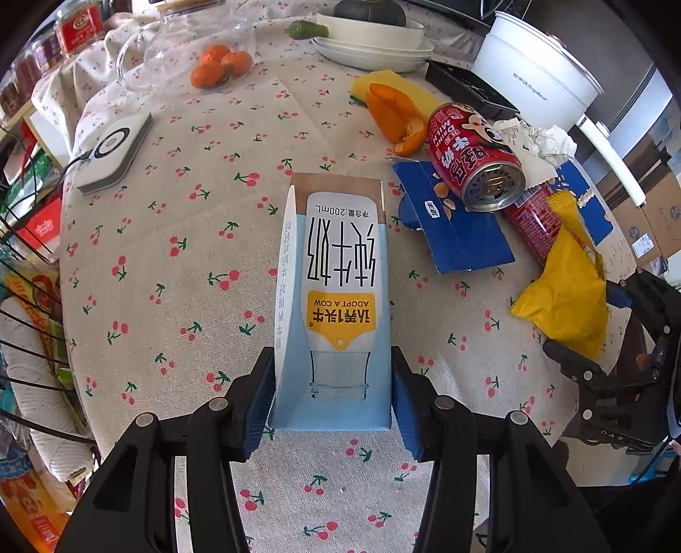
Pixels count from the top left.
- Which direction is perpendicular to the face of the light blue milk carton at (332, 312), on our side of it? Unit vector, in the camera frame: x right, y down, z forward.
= (0.13, -0.34, -0.93)
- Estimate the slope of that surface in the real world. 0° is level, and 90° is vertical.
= 3 deg
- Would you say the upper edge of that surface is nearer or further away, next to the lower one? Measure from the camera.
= further away
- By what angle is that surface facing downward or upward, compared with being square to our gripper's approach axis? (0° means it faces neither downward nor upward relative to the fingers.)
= up by 33 deg
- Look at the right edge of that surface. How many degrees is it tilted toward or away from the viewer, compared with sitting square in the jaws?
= away by 5 deg
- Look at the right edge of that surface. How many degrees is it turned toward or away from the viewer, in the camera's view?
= away by 6 deg
